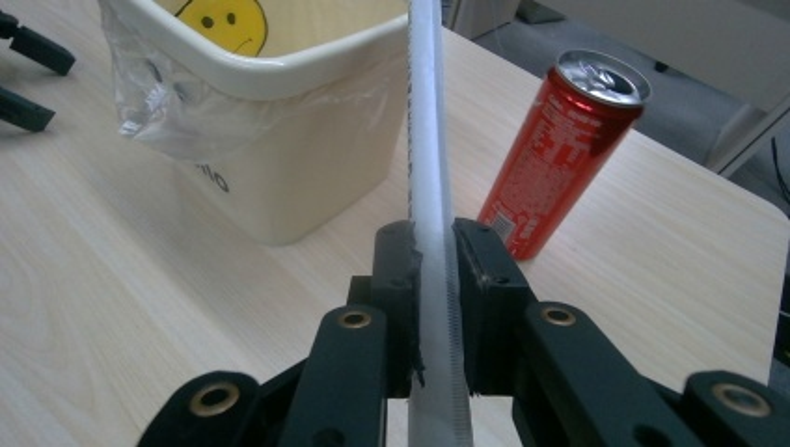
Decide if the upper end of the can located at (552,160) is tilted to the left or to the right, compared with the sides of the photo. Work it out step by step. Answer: Ends: upper (619,60); lower (495,246)
Result: Right.
